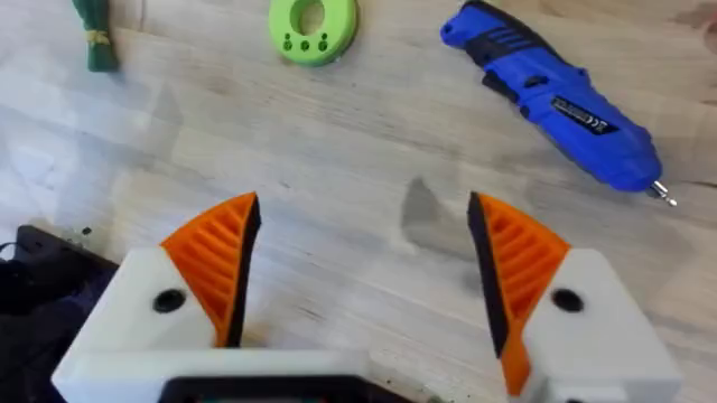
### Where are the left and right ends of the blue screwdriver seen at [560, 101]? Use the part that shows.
[459, 6] and [673, 207]

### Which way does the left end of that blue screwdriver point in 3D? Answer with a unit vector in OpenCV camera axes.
(-0.63, -0.75, 0.21)

